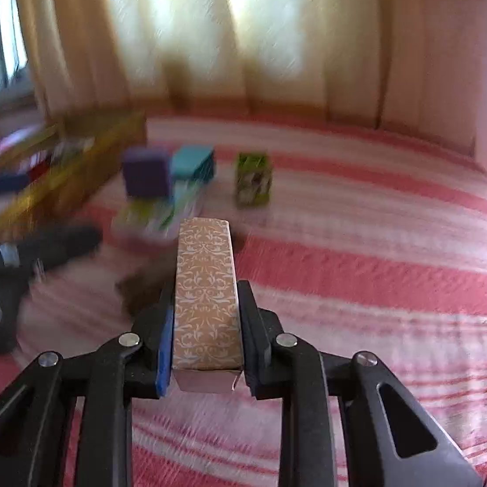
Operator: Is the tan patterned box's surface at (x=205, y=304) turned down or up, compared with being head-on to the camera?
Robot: Up.
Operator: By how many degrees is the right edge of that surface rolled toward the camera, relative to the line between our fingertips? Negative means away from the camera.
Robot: 2
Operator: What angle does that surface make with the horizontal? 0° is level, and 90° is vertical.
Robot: 4°.
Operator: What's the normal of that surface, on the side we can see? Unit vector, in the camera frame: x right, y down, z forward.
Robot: x=0.07, y=-0.69, z=-0.72
